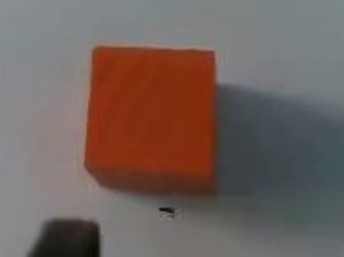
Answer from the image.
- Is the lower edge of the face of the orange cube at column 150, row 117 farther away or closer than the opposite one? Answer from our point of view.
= closer
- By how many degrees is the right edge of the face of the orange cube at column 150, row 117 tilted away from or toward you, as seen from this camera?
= toward by 8°
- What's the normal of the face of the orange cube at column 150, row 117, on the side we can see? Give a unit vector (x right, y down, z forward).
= [-0.11, -0.23, -0.97]
